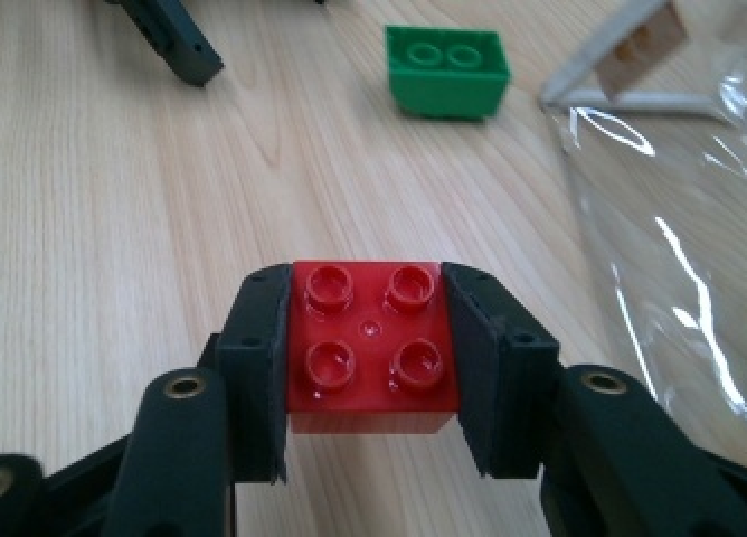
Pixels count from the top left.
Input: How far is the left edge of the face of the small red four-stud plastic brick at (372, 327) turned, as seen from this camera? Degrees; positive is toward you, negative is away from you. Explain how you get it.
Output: Normal (right, down, forward): (0.13, -0.48, -0.87)
Result: 8
